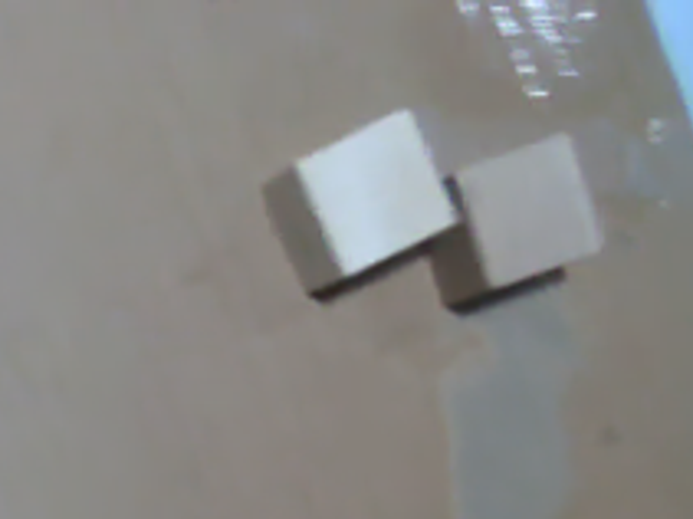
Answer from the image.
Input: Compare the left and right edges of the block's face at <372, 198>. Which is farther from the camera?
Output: Right
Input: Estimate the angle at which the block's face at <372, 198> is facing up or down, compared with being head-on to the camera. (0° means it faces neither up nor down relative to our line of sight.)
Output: 12 degrees up
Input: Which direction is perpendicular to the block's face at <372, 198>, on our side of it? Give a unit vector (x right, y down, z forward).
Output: [0.31, -0.16, -0.94]
